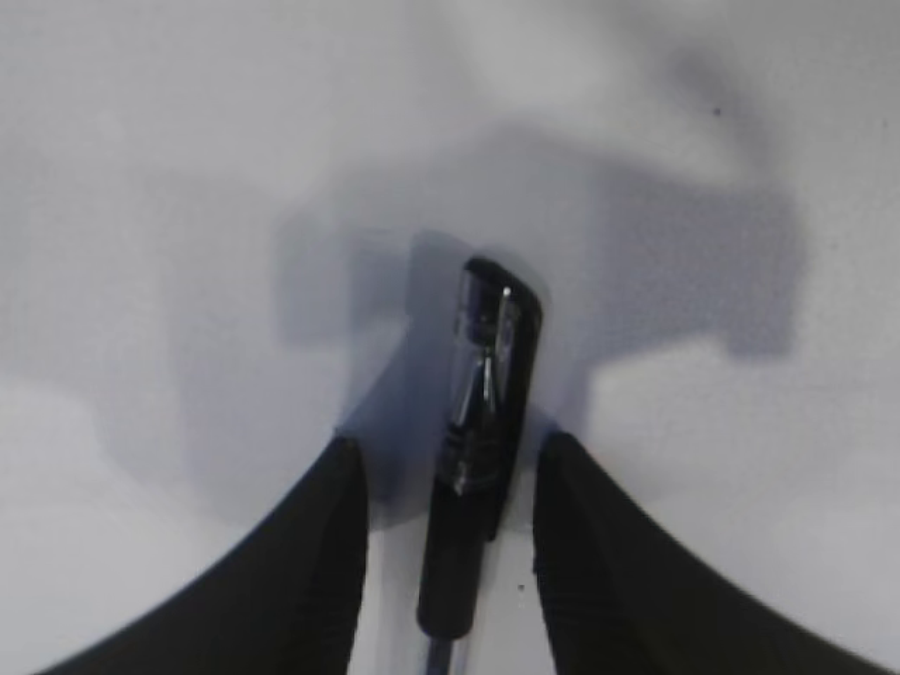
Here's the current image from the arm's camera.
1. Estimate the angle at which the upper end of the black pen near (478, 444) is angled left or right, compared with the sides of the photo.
Right by 13 degrees
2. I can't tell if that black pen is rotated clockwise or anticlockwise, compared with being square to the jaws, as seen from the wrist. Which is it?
Clockwise
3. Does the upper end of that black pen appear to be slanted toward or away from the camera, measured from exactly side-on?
Toward
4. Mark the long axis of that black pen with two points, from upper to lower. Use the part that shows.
(519, 264) and (433, 644)
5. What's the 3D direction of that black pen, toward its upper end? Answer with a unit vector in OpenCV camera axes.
x=0.18, y=-0.91, z=-0.36
